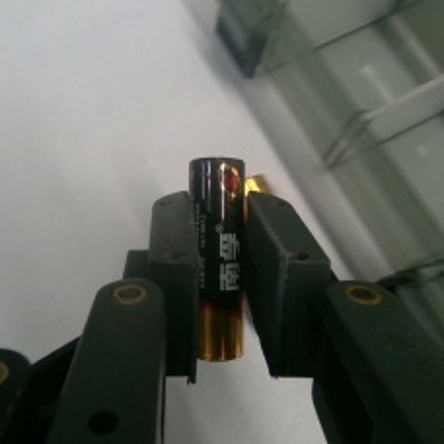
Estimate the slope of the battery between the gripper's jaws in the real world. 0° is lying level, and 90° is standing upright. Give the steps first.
Ends: lower <224, 361>; upper <215, 157>
Axis, upper to lower (right, down, forward): (0.04, 1.00, -0.07)
Up: (0.04, -0.23, -0.97)
Result: 9°
